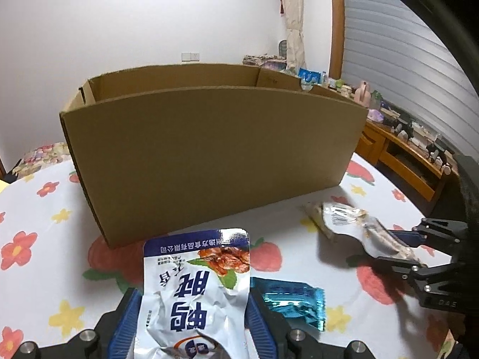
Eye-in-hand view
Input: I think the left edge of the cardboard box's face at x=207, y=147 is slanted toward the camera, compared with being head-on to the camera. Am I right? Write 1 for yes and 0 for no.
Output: 1
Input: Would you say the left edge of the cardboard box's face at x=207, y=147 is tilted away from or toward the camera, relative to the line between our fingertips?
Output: Toward the camera
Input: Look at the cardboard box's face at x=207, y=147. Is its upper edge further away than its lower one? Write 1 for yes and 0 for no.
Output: 0
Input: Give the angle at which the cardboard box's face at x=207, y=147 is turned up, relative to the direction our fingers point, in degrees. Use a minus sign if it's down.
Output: -36
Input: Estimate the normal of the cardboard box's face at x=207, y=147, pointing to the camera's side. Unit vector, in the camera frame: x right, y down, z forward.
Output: [0.50, 0.57, -0.66]
